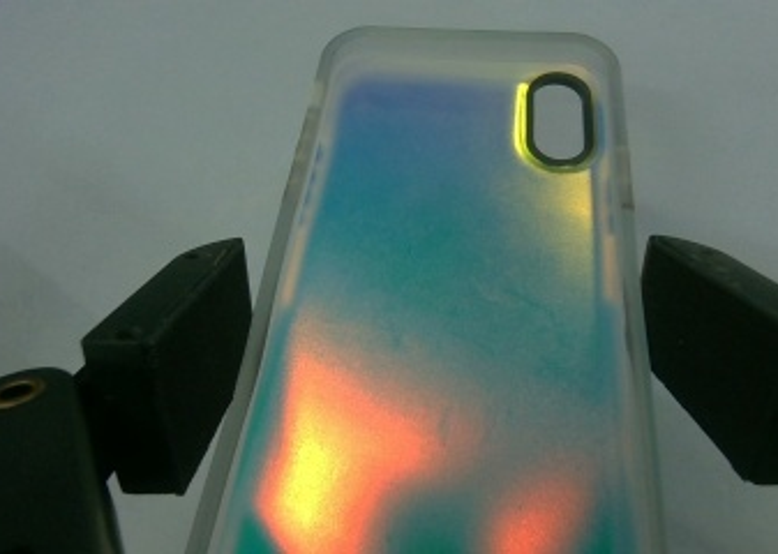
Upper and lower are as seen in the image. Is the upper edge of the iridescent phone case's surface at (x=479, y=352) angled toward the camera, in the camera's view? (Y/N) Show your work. Normal (right, down, forward): (-0.13, -0.48, -0.86)
Result: N
